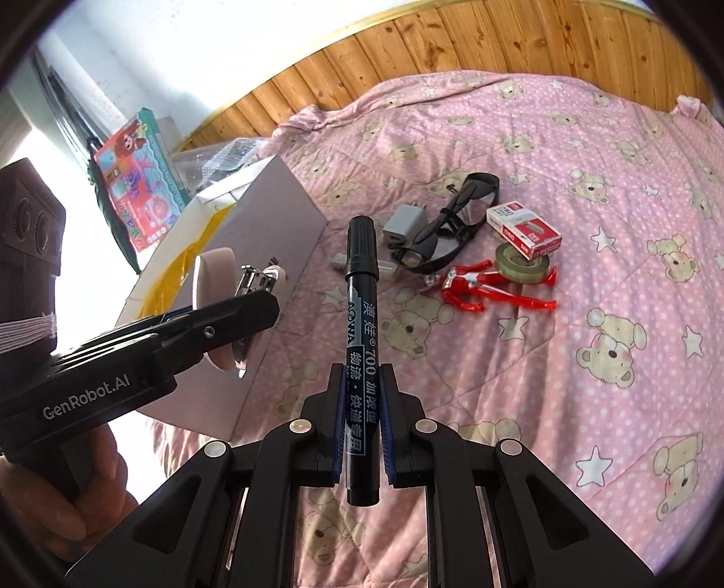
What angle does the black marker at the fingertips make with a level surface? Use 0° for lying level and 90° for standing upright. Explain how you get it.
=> Ends: upper (x=360, y=216); lower (x=363, y=506)
Axis, lower to upper (right, down, forward): (-0.01, -0.90, 0.43)
Up: (-0.43, -0.53, -0.73)
Result: 10 degrees
